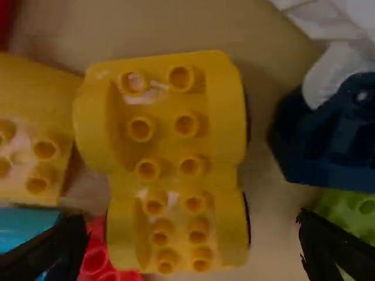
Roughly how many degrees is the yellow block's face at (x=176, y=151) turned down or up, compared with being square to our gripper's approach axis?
up by 10°
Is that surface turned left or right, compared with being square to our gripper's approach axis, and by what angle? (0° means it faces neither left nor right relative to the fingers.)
left by 1°
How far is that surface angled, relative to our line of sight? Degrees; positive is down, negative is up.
18
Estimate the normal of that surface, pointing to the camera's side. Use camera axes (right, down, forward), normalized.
(-0.03, 0.26, -0.96)
